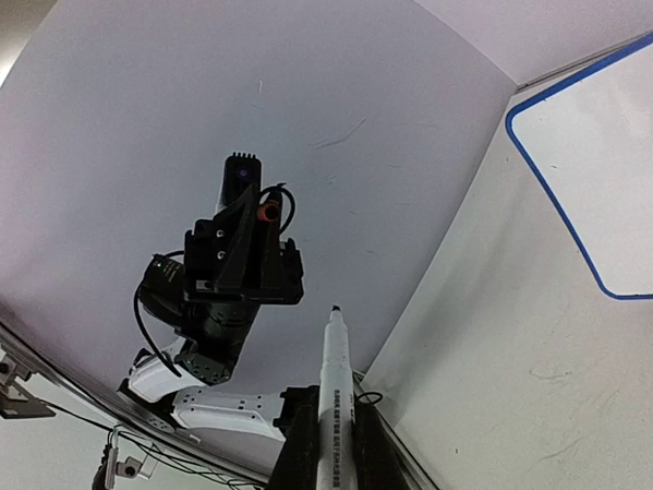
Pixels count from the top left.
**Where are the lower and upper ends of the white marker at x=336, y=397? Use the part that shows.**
x=336, y=489 and x=336, y=306

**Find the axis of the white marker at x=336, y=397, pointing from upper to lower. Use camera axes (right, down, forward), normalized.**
(-0.02, 0.40, -0.91)

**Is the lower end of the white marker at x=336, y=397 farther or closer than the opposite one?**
Closer

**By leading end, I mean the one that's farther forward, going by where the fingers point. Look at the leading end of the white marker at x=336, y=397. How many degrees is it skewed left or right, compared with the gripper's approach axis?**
0°

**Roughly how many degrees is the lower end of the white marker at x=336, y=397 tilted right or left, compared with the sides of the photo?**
0°

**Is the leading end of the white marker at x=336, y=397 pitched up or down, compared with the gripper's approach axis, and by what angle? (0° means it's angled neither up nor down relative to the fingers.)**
Down by 5°

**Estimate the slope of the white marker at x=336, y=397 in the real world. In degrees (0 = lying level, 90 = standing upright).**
0°

